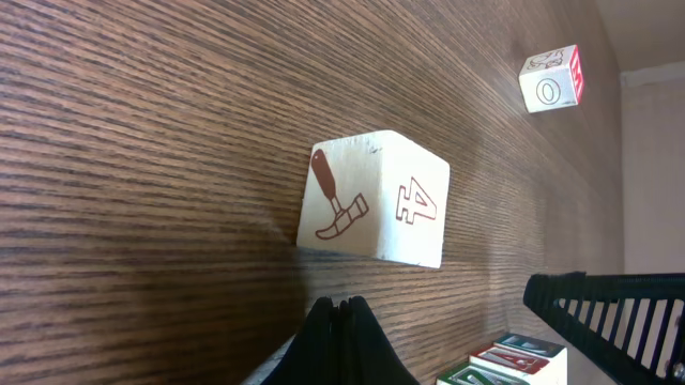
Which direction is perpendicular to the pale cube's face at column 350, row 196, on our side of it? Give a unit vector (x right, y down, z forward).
[-0.71, -0.16, -0.69]
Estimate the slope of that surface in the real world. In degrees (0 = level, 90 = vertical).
90°.
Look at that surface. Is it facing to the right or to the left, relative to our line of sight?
To the left.
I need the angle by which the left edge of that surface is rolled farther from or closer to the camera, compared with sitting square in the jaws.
45° farther from the camera.
